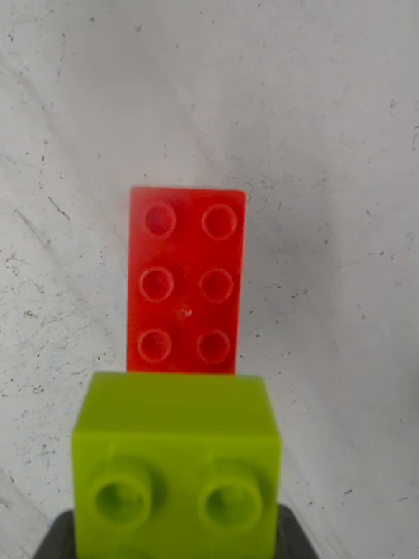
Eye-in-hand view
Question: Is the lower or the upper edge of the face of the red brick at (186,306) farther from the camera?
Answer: Lower

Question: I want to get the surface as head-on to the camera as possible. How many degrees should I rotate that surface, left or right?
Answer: Turn it left by 6 degrees

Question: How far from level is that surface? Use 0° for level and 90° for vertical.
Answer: 3 degrees

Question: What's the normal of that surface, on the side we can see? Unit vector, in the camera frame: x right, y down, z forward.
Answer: (0.15, 0.17, -0.97)

